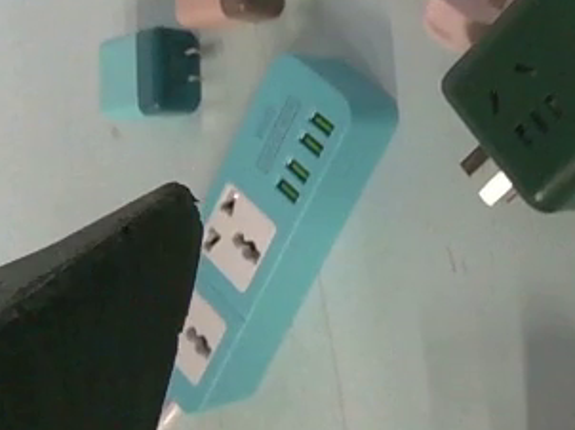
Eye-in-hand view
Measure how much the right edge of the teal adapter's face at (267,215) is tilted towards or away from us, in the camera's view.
43 deg towards

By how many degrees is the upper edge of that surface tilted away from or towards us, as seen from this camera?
4 deg towards

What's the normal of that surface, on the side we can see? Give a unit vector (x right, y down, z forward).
x=-0.66, y=0.05, z=-0.75

